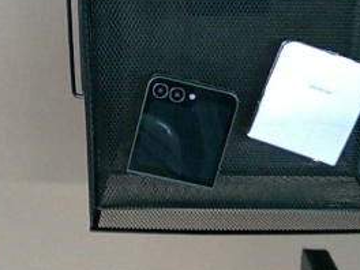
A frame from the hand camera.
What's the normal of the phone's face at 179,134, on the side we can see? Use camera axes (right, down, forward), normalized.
(-0.01, 0.37, -0.93)

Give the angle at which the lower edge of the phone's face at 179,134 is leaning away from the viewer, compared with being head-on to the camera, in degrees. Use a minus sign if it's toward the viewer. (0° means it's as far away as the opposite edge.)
22

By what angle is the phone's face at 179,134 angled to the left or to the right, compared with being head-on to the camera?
1° to the left

